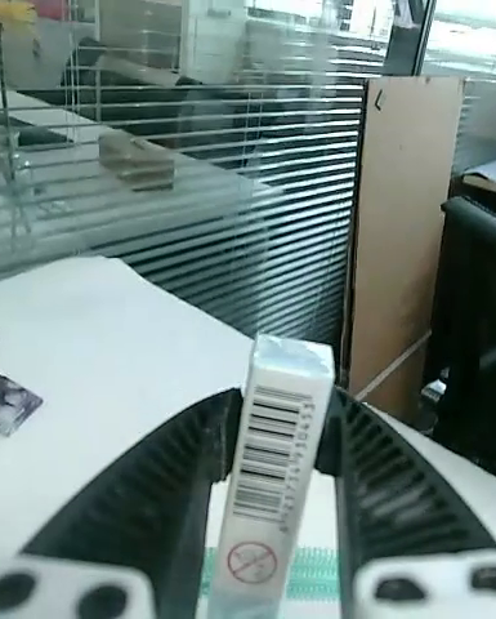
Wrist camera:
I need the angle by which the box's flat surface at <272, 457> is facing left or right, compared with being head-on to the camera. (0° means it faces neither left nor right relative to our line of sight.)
left by 6°
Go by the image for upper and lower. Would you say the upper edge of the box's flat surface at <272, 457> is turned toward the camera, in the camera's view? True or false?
true
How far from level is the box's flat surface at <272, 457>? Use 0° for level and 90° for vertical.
81°
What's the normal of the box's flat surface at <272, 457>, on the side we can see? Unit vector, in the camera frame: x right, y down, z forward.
(-0.13, 0.32, -0.94)
